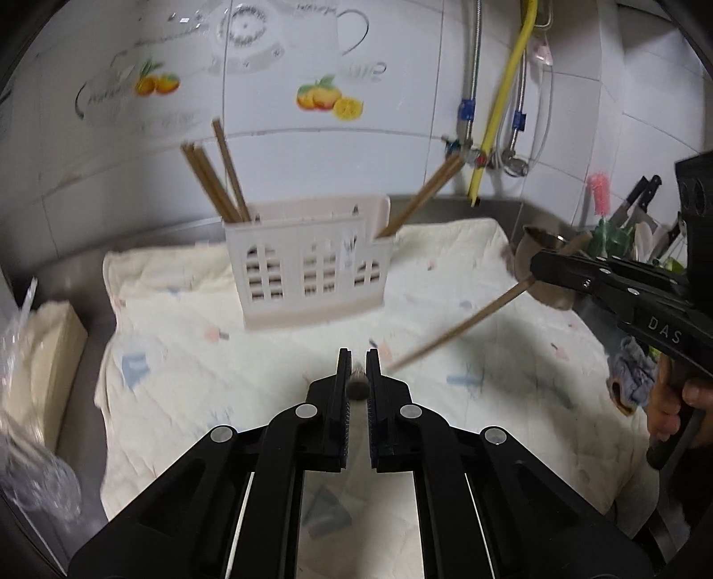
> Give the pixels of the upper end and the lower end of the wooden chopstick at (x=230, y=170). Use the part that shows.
(x=215, y=118) and (x=248, y=221)
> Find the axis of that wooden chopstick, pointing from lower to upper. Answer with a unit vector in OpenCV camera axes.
(-0.13, -0.73, -0.68)
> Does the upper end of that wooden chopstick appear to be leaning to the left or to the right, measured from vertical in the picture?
left
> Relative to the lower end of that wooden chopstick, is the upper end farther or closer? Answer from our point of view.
closer
